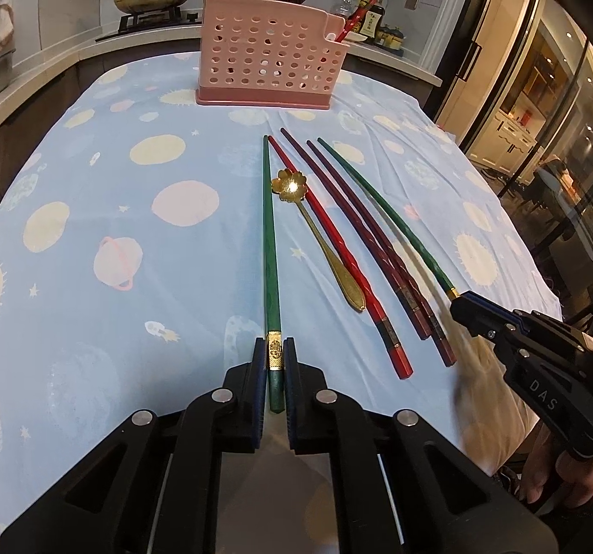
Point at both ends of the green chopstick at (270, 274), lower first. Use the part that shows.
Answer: (277, 413) and (264, 135)
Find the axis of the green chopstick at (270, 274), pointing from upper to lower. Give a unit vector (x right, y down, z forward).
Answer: x=0.09, y=0.85, z=-0.53
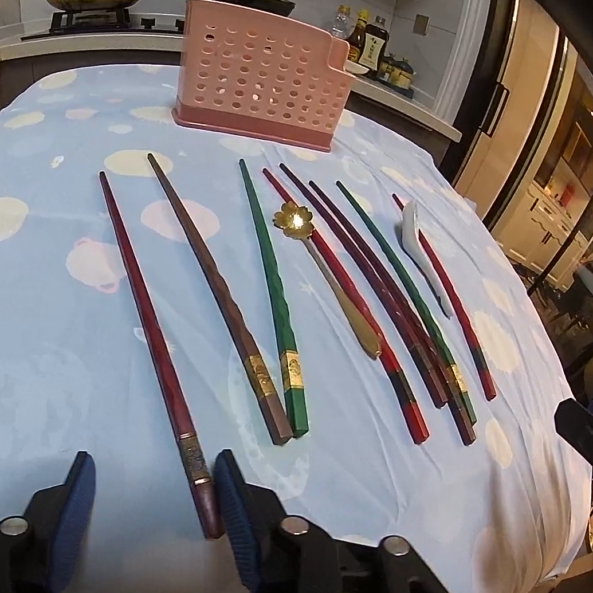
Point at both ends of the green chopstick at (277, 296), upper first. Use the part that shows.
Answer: (240, 159) and (299, 437)
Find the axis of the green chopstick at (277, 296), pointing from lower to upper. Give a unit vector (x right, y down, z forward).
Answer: x=-0.18, y=-0.73, z=0.66
